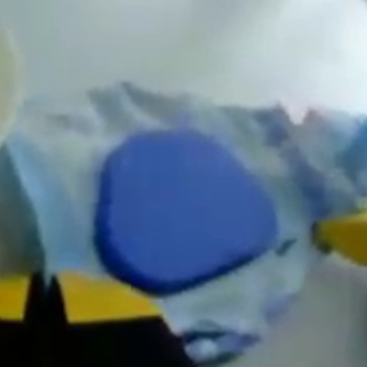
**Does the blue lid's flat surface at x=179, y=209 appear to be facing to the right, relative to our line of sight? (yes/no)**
yes

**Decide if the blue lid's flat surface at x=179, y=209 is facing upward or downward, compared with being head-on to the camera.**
upward

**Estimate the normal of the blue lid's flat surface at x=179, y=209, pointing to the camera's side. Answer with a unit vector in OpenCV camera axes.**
[0.61, -0.48, -0.63]

